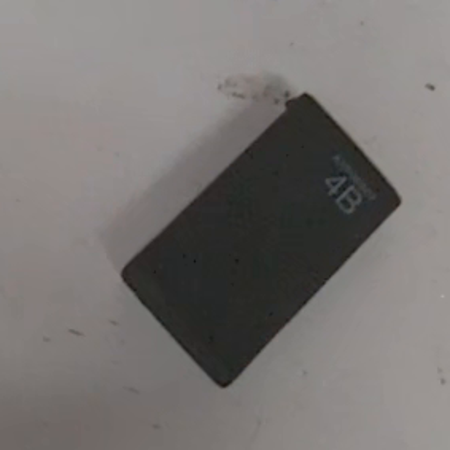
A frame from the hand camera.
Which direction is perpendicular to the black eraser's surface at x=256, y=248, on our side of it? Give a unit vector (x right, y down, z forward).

x=0.30, y=-0.27, z=-0.91

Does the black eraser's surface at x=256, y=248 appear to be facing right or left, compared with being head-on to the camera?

right

